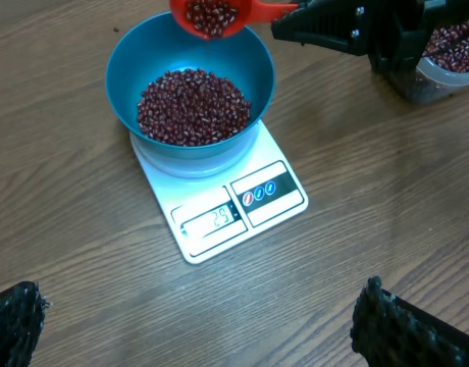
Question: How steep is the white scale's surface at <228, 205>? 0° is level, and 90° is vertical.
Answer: 7°.

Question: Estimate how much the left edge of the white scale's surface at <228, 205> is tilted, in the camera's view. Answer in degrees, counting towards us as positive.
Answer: 7

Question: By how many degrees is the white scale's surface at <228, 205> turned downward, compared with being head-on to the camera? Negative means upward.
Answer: -12

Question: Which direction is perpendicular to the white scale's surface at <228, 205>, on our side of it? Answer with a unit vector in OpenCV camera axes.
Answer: (0.14, -0.27, -0.95)

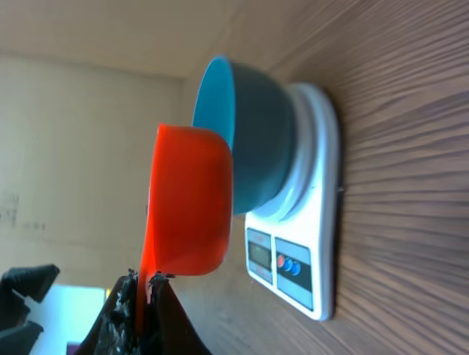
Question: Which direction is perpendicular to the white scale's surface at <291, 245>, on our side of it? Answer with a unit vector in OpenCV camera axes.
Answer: (-0.93, -0.01, -0.36)

